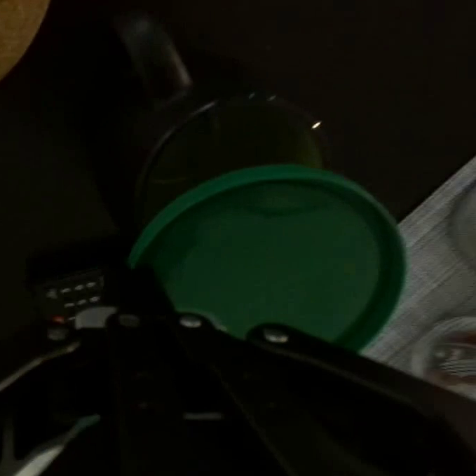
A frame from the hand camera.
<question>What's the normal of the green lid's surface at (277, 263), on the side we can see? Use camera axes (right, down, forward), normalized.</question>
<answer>[0.33, 0.47, -0.82]</answer>
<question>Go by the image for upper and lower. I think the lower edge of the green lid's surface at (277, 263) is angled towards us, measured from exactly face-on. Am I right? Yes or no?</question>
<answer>no</answer>
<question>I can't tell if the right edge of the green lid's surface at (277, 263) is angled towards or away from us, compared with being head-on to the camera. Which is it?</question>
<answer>away from us</answer>
